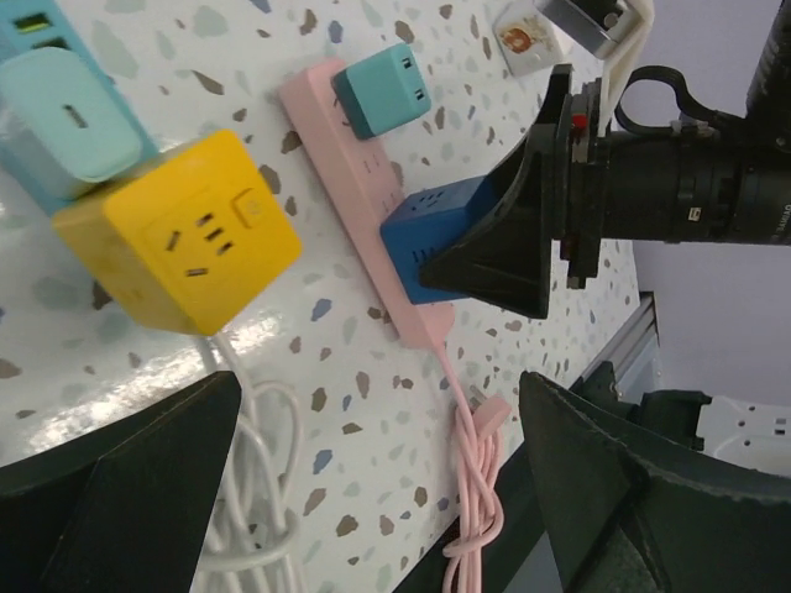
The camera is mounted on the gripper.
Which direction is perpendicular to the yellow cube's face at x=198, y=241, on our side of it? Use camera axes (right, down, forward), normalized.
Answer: (0.74, 0.02, -0.68)
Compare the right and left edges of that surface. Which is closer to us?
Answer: left
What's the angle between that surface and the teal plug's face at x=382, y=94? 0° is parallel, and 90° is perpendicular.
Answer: 67°
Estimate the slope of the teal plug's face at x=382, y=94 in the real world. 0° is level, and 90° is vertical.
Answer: 65°
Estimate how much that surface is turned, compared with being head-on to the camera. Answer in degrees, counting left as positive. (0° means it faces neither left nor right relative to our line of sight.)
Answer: 17
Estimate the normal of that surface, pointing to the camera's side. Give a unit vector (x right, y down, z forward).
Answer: (-0.26, 0.47, -0.84)
